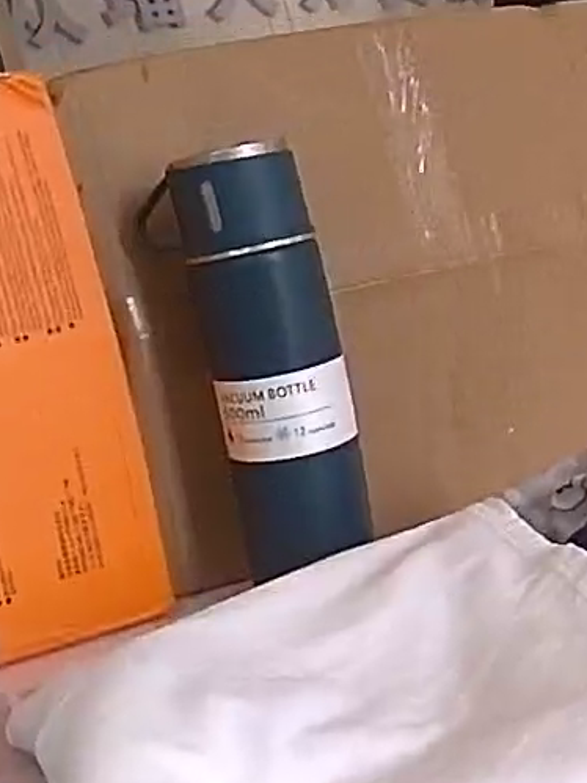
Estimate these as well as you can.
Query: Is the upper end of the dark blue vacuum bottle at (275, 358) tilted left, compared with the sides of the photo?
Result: yes
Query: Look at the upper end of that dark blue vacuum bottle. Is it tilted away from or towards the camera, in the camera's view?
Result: towards
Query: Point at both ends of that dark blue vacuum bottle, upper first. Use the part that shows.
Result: (221, 148) and (317, 570)
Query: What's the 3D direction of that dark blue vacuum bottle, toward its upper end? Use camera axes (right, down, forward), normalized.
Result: [-0.21, -0.96, -0.18]
